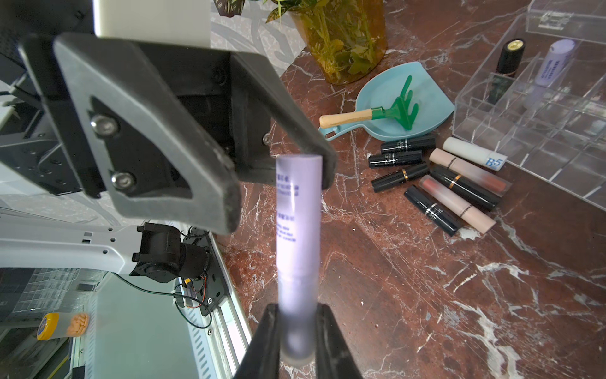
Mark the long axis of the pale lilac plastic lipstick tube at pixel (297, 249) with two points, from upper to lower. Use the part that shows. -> (298, 154) and (296, 365)
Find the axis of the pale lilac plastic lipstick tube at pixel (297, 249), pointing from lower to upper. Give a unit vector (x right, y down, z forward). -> x=0.01, y=-0.98, z=-0.19
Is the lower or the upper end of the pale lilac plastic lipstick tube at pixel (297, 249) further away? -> Lower
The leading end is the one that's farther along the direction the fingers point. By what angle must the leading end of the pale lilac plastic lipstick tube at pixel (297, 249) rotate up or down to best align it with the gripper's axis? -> Turn it 75° down
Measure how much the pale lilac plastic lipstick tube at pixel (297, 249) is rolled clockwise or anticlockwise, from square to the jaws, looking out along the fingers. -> 0°
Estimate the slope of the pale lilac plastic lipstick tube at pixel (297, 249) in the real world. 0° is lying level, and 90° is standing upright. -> 31°
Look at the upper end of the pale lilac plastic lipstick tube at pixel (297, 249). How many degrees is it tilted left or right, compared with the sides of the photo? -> 1° right
